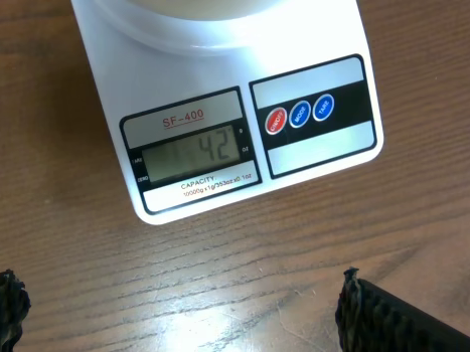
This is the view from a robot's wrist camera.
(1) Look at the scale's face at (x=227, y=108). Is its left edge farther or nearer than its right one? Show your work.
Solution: Normal (right, down, forward): [0.27, 0.09, -0.96]
Result: nearer
